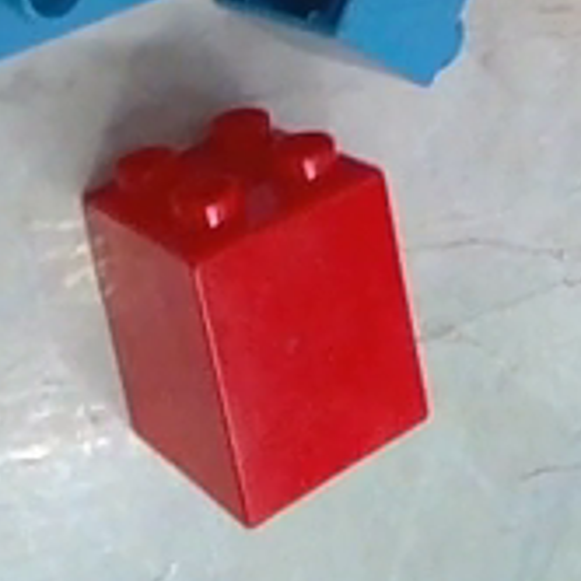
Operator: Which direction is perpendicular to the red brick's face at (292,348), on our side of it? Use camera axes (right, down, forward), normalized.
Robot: x=0.56, y=0.29, z=-0.77
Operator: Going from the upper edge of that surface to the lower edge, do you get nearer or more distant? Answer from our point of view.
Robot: More distant.
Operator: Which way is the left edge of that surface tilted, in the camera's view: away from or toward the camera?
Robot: Toward.
